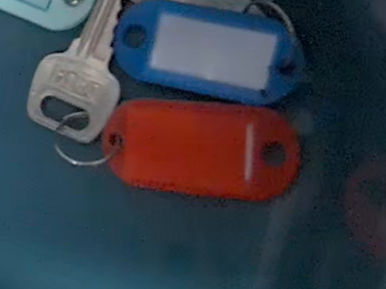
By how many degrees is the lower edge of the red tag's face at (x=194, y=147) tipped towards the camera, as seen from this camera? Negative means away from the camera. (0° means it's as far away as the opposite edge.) 7
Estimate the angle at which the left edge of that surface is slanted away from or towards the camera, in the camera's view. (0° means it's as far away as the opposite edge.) 3° towards
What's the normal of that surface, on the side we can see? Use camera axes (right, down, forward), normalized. x=0.05, y=-0.12, z=-0.99
